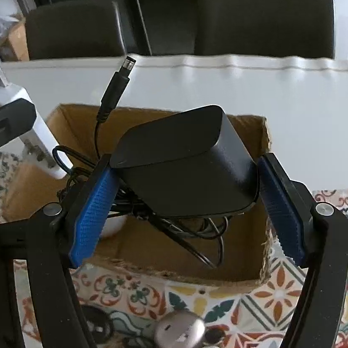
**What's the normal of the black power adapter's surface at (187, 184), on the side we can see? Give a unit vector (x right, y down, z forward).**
x=-0.16, y=0.75, z=-0.64

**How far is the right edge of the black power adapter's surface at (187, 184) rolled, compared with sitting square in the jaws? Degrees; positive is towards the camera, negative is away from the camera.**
7

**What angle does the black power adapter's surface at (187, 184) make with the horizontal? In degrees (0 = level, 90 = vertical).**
77°

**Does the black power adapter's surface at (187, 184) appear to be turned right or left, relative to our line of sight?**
left

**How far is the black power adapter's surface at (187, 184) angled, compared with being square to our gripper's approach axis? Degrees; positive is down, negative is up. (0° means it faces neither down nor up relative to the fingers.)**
16

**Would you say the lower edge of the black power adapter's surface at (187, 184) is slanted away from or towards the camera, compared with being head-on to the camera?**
away

